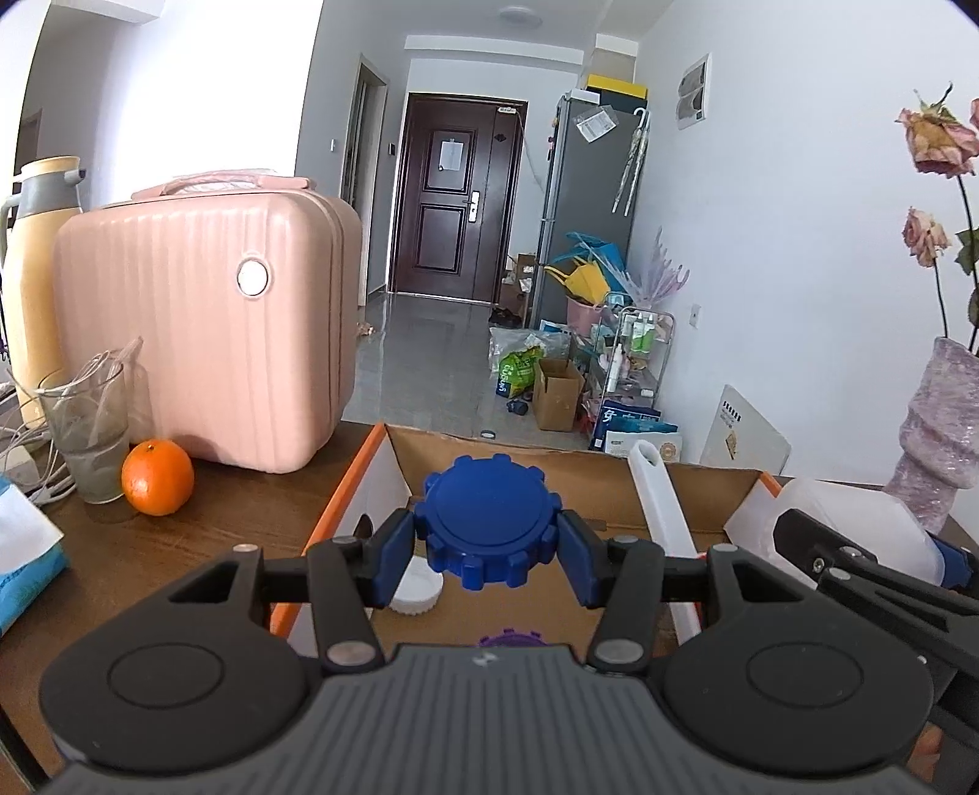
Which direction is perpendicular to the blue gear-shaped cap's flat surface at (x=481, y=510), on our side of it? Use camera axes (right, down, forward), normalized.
(-0.06, -0.83, -0.56)
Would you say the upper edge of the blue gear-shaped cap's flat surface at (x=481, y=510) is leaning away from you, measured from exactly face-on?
Yes.
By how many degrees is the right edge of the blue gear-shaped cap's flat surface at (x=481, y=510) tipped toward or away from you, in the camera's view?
6° toward.
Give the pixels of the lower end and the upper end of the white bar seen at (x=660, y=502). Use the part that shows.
(x=682, y=564) and (x=636, y=442)
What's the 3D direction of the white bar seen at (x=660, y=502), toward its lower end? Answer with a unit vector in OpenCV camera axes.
(0.07, 0.63, -0.78)
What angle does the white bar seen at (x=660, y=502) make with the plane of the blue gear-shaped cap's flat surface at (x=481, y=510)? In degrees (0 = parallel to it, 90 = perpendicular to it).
5°.
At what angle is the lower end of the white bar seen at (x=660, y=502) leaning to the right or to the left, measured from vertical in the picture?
21° right.
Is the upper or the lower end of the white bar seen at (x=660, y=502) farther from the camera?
Upper.
